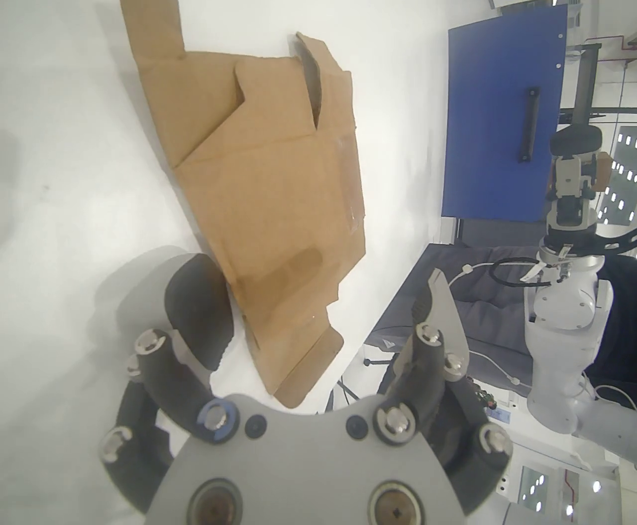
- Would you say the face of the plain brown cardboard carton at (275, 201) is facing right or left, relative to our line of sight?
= right
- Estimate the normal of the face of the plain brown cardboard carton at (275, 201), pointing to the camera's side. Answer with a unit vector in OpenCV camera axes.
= (0.80, 0.19, -0.57)
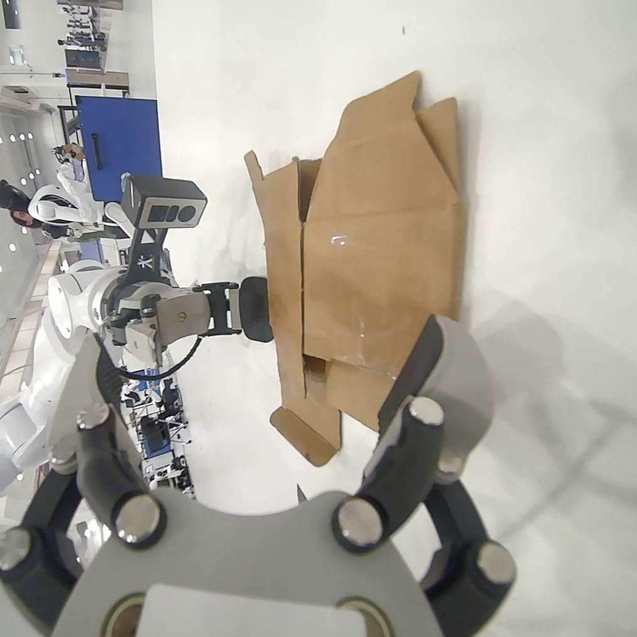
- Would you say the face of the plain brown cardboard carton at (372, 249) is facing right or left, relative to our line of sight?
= left
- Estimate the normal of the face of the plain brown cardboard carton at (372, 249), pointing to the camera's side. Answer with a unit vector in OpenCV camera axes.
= (-0.71, 0.18, -0.68)
